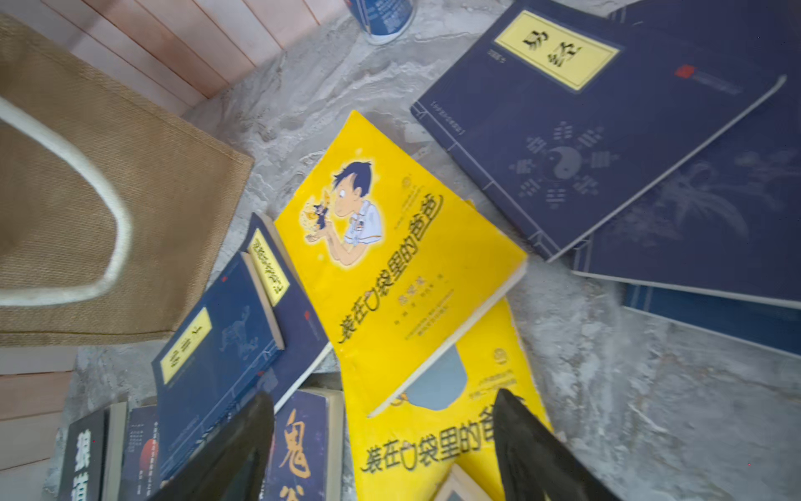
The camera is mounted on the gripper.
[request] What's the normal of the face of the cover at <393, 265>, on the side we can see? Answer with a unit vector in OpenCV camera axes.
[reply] [-0.49, -0.24, -0.84]
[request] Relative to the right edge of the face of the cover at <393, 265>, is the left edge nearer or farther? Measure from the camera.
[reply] Farther.
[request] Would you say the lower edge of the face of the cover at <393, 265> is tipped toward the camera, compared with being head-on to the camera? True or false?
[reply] True.
